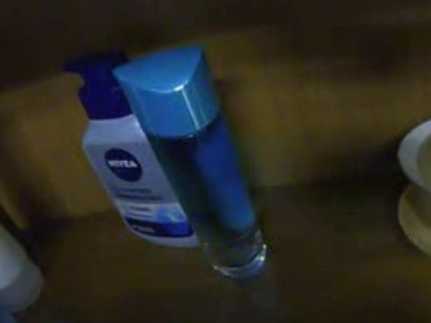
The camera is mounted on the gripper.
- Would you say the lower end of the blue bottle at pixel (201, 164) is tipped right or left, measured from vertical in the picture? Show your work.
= Ends: lower (250, 276); upper (156, 52)
Result: Right
